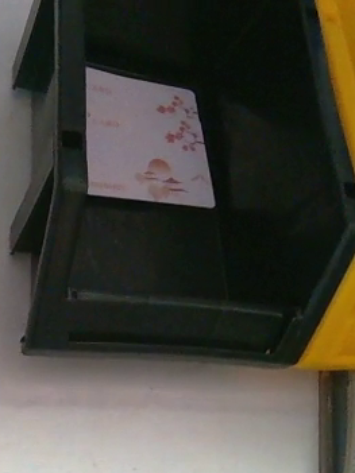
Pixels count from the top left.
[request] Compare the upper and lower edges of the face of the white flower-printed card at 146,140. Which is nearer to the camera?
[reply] Lower
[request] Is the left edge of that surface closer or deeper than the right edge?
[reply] Closer
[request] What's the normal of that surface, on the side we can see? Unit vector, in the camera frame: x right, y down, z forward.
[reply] [0.46, -0.43, -0.78]
